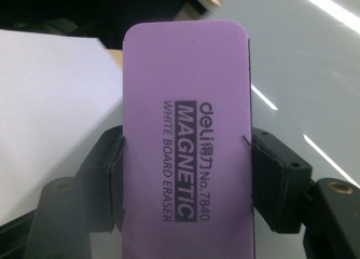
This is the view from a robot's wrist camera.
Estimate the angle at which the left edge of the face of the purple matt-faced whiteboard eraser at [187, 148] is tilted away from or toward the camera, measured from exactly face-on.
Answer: Toward the camera by 2 degrees
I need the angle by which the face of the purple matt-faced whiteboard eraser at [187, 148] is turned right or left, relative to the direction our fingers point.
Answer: Left by 5 degrees
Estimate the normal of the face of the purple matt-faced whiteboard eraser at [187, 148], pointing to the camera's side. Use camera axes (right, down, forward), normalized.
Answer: (0.00, 0.01, -1.00)
